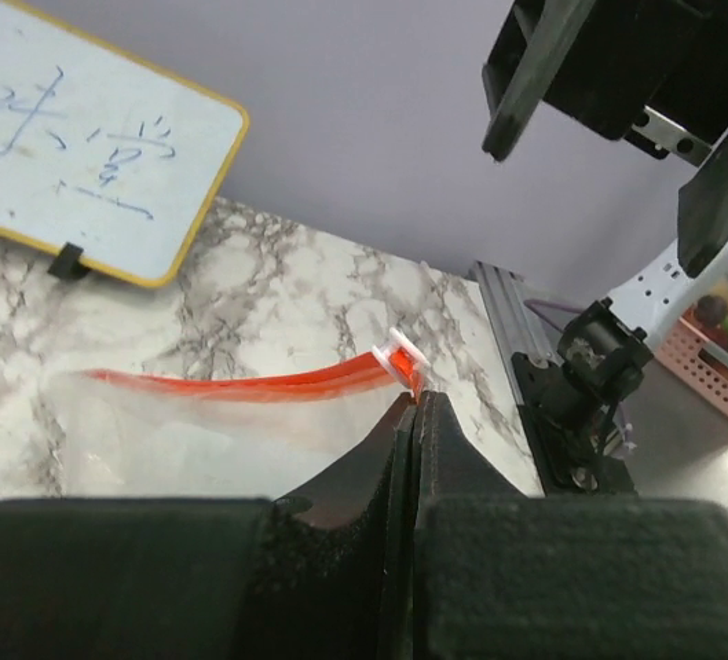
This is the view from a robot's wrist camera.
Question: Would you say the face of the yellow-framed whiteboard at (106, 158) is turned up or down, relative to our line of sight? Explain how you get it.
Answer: Normal (right, down, forward): x=0.23, y=-0.29, z=-0.93
Result: up

